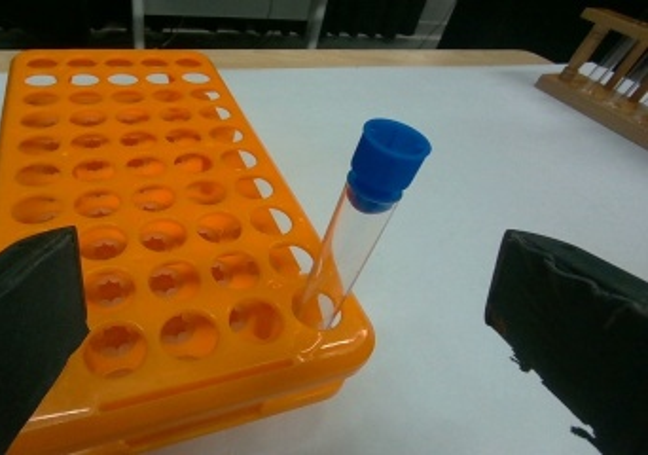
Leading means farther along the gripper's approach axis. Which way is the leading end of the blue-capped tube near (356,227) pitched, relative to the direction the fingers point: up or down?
down
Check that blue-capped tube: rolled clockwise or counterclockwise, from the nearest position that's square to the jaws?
clockwise
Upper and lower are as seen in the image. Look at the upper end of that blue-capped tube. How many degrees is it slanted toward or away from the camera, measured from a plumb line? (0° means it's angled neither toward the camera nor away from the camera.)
2 degrees toward
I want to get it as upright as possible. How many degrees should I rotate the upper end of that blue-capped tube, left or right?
turn it 1 degree left
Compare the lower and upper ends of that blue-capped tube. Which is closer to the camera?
upper
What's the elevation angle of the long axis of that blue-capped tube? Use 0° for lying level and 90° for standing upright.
88 degrees
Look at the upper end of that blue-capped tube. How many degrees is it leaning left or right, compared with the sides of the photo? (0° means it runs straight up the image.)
25 degrees right
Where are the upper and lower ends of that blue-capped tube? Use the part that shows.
(405,124) and (310,325)
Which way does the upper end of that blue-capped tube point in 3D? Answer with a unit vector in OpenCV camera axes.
(0.27, -0.69, -0.67)
